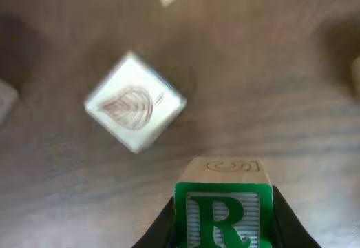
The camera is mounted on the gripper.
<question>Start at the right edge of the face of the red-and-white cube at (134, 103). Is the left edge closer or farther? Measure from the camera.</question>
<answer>Farther.</answer>
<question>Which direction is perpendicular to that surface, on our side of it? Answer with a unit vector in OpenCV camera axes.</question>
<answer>x=-0.10, y=0.07, z=-0.99</answer>
